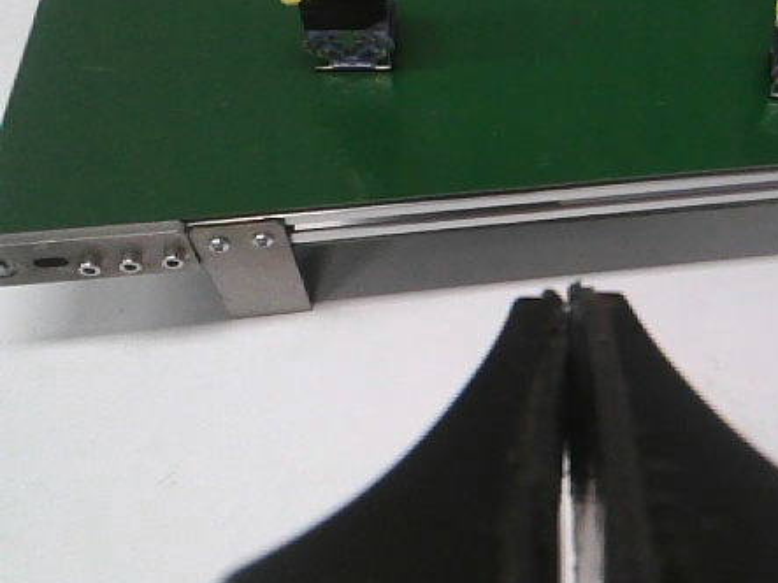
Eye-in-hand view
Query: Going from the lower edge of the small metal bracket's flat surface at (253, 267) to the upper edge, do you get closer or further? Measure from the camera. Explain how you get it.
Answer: Normal (right, down, forward): x=0.04, y=0.86, z=-0.50
Result: Closer
